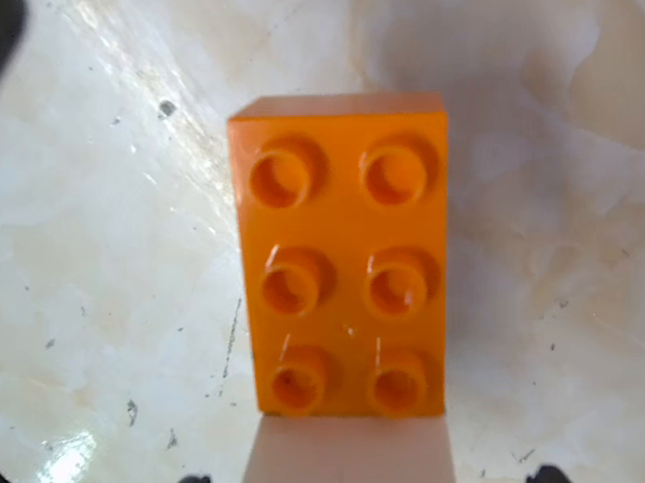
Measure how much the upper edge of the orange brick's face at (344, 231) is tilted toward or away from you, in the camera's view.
Toward by 20°.

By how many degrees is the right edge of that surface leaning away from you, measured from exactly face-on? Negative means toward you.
-4

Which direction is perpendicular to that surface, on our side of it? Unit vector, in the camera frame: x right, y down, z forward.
[-0.11, 0.36, -0.93]

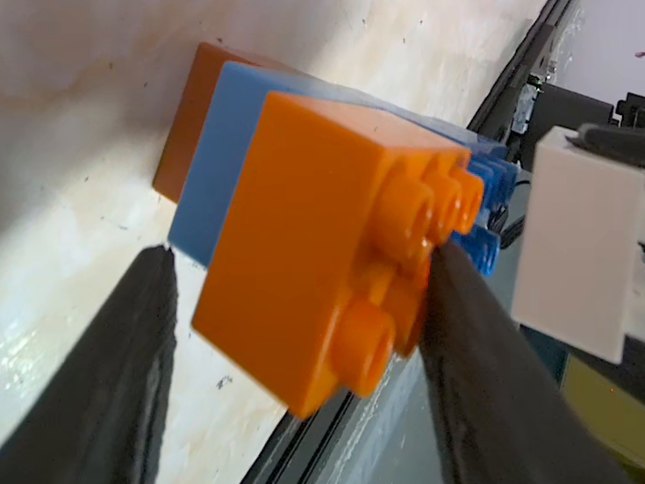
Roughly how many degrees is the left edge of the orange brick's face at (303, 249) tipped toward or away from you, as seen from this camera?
Away by 22°.

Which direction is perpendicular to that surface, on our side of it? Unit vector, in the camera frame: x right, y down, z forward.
[-0.34, 0.14, -0.93]

